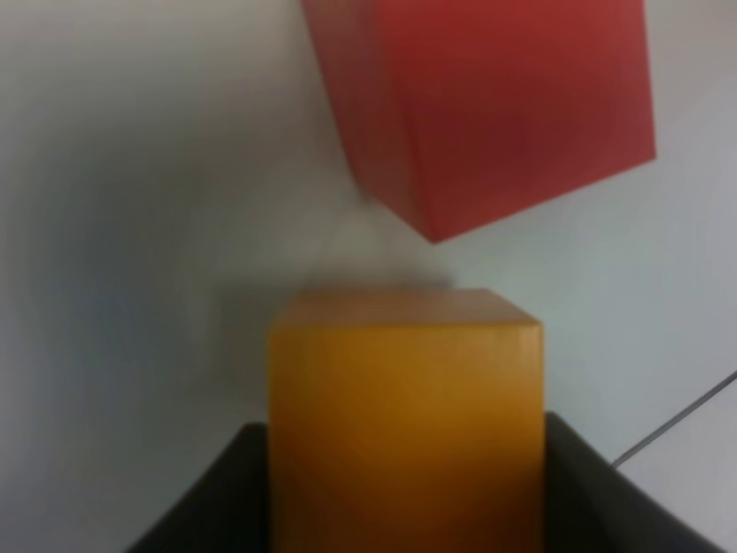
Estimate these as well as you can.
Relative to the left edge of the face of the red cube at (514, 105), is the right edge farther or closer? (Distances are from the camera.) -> Farther
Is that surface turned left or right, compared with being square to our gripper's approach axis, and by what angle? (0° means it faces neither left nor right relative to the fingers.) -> 16 degrees right
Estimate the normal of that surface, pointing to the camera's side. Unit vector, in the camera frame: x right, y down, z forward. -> x=0.29, y=0.30, z=-0.91
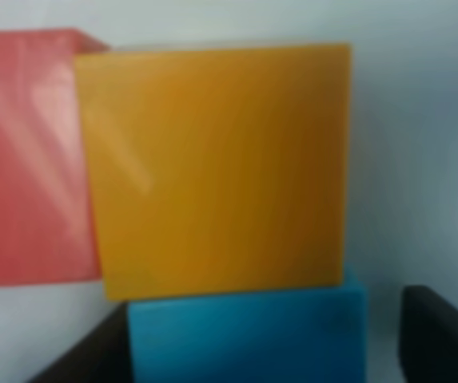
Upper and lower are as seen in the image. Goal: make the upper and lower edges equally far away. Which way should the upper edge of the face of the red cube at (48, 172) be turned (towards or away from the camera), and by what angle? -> Turn it 6 degrees away from the camera
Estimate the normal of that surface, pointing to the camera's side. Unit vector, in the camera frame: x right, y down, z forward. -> x=0.04, y=0.13, z=-0.99
